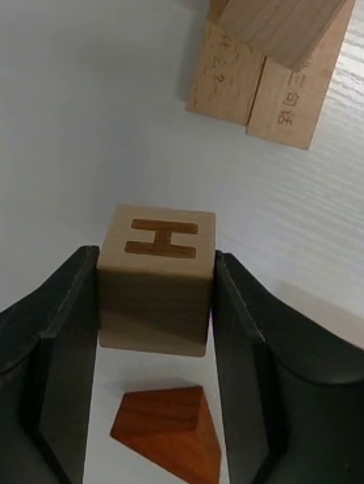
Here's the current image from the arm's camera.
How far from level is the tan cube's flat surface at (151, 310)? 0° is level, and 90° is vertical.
11°
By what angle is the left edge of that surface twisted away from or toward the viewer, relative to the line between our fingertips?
7° away from the viewer
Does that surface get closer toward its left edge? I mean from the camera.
nope
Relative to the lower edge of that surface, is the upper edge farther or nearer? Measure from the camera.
nearer
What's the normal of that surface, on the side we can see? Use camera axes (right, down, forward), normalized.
(-0.07, 0.57, -0.82)
